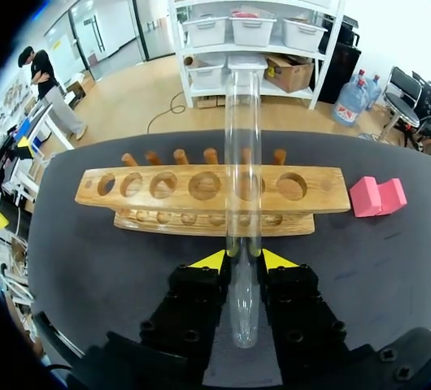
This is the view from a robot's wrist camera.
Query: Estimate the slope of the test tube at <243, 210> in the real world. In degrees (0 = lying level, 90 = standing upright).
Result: 25 degrees.
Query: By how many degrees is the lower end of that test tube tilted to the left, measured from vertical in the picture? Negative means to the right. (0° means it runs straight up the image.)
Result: 0
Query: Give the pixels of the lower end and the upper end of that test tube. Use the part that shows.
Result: <244, 347> and <243, 71>
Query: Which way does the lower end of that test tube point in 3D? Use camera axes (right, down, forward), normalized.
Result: x=0.00, y=1.00, z=0.01
